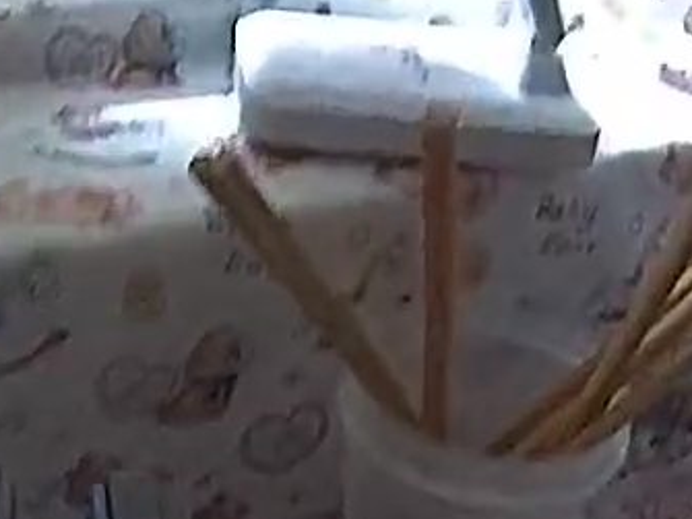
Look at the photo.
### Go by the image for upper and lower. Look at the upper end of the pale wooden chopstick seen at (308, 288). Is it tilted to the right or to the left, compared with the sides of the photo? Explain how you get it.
Ends: upper (202, 150); lower (413, 426)
Result: Left.

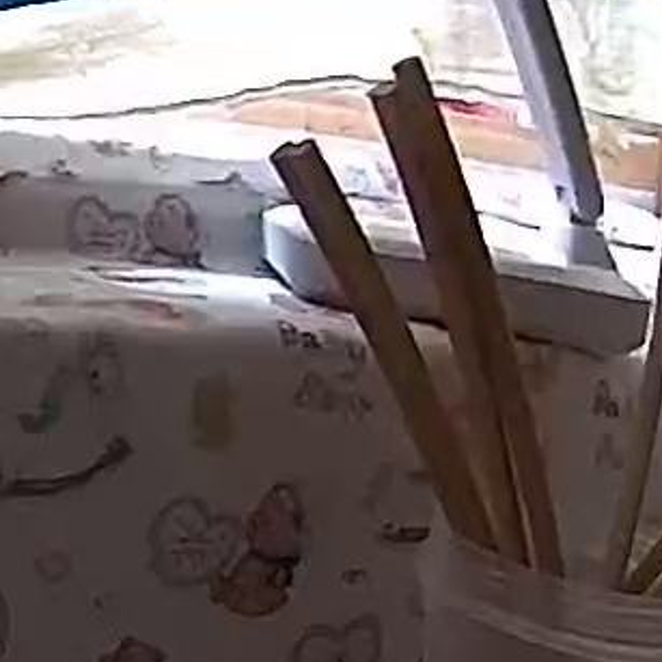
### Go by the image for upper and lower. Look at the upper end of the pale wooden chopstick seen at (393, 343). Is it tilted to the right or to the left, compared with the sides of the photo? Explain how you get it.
Ends: upper (288, 144); lower (481, 550)
Result: Left.

